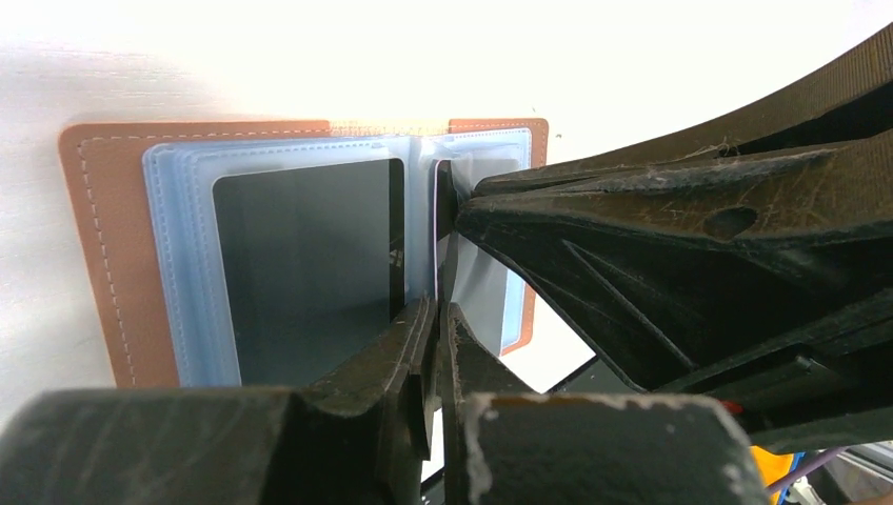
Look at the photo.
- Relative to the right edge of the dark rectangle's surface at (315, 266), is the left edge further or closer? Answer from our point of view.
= closer
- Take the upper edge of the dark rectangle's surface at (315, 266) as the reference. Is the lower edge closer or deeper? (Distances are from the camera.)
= deeper
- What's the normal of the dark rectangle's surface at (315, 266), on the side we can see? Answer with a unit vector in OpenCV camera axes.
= x=0.65, y=0.23, z=-0.73
